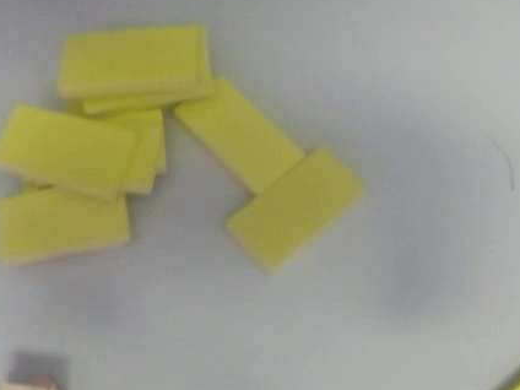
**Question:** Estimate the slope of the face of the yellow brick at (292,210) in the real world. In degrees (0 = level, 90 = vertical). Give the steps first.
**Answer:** Normal (right, down, forward): [0.05, -0.37, -0.93]
Up: [0.04, -0.38, -0.93]
Result: 1°

